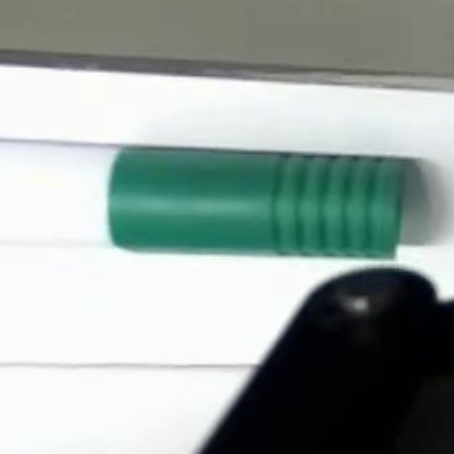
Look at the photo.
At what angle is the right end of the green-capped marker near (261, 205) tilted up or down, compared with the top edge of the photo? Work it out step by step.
Ends: right (403, 208); left (107, 201)
Result: down by 1 degree
